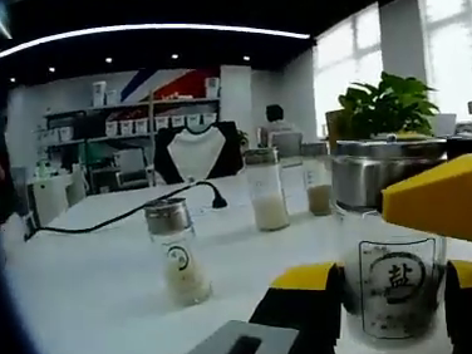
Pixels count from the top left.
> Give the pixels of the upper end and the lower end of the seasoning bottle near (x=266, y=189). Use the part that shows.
(x=259, y=148) and (x=275, y=230)
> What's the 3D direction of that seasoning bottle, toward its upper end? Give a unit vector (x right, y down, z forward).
[-0.19, -0.98, -0.10]
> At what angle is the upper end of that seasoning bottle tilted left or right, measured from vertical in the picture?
Left by 12°
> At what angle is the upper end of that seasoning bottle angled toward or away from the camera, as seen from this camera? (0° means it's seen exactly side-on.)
Toward the camera by 9°
